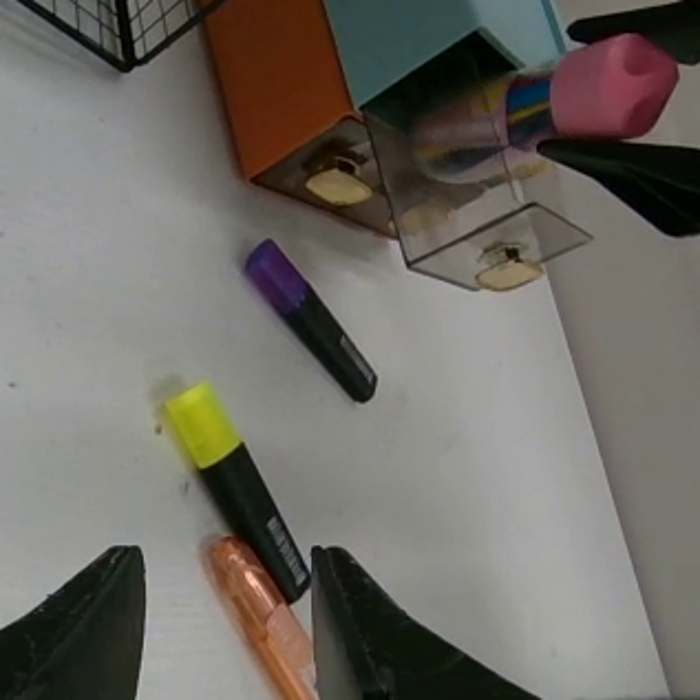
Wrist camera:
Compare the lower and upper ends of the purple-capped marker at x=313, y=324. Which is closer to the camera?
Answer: the upper end
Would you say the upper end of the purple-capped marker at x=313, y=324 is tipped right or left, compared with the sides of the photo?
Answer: left
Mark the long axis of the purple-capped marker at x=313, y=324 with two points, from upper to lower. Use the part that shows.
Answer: x=254, y=249 and x=371, y=397
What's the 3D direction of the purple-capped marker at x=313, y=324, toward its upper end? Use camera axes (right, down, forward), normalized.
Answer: x=-0.56, y=-0.72, z=-0.42
